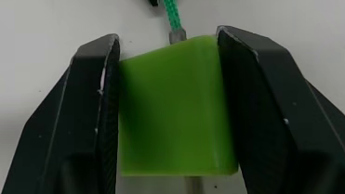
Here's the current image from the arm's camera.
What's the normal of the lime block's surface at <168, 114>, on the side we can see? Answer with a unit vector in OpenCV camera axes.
x=-0.54, y=0.00, z=-0.84
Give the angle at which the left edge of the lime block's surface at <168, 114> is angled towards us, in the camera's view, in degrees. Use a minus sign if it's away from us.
-34
